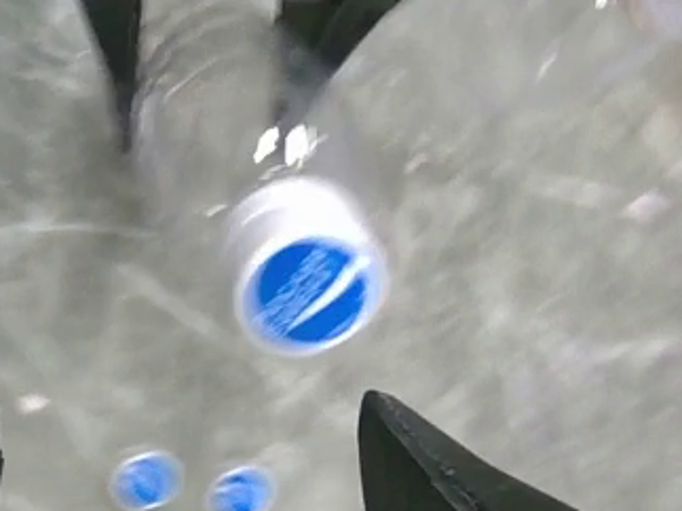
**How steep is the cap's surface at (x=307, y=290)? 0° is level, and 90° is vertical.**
20 degrees.

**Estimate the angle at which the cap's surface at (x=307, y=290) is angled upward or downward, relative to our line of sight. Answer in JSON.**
{"direction": "down", "degrees": 22}

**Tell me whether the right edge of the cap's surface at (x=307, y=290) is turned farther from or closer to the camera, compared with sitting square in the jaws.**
Farther.

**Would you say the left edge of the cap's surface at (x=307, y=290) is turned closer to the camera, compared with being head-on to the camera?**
Yes.

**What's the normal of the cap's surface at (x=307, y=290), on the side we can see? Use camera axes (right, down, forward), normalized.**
(0.30, 0.32, -0.90)

